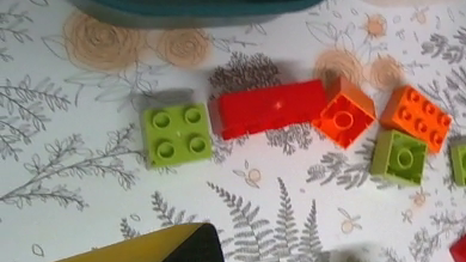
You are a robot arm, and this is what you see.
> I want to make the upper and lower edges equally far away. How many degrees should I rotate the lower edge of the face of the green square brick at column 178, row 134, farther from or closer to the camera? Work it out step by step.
Normal (right, down, forward): x=0.28, y=-0.12, z=-0.95
Result: turn it farther from the camera by 7 degrees
